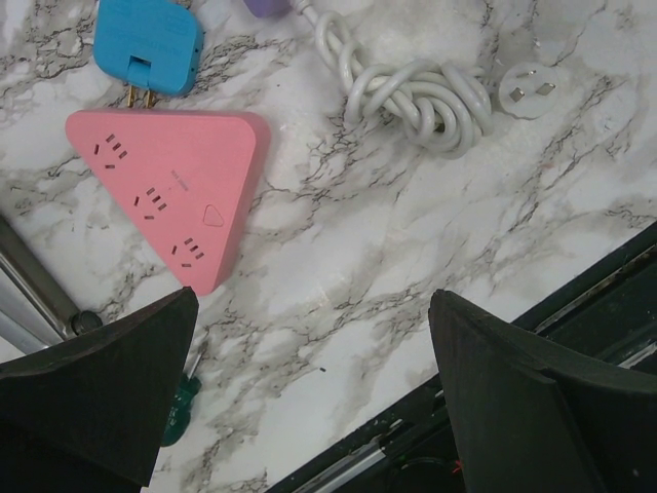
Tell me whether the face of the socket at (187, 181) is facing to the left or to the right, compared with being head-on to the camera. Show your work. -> Normal (right, down, forward): (-0.18, 0.35, -0.92)
Result: to the left
